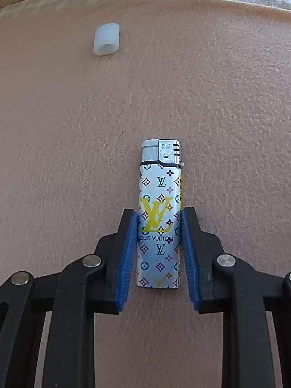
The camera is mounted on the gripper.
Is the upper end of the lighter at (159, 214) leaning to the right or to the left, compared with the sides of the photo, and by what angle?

2 degrees right

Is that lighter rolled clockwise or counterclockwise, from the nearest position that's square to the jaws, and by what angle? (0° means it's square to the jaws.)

3 degrees CW

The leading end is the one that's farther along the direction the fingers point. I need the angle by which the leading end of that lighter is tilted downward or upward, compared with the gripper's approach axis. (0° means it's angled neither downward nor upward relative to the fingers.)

58 degrees up

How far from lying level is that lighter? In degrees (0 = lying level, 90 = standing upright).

2 degrees

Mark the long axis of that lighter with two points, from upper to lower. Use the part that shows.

(162, 139) and (156, 289)

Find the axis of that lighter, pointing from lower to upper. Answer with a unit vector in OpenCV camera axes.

[0.05, -0.99, 0.14]

